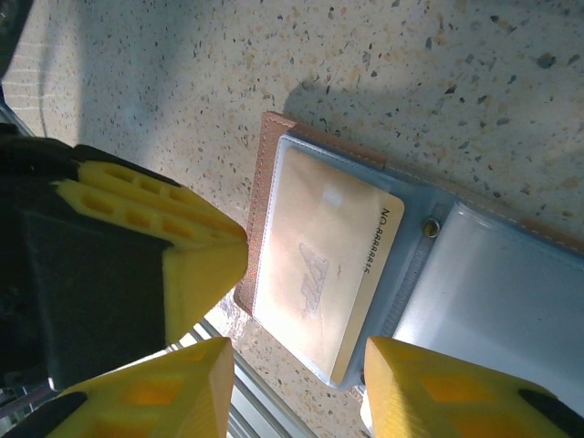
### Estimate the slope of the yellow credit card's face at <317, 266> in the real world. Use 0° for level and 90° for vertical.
2 deg

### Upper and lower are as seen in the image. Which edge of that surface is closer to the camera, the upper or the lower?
the upper edge

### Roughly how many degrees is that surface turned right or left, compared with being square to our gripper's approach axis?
left by 43 deg

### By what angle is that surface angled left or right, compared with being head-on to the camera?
left by 42 deg

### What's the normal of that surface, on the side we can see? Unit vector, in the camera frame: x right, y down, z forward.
[-0.69, 0.22, -0.69]

